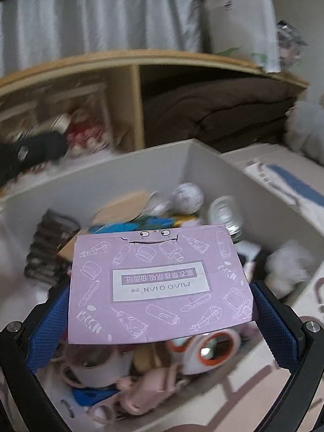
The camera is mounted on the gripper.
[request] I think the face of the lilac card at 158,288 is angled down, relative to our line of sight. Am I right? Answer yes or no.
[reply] no
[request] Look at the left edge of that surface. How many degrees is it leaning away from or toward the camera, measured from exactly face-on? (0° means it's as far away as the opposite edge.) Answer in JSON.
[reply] {"direction": "toward", "degrees": 1}
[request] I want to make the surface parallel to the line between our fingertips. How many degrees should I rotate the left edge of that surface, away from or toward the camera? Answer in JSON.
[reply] {"turn": "away", "degrees": 2}
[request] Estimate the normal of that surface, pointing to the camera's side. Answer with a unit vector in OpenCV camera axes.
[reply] x=0.03, y=-0.64, z=-0.77
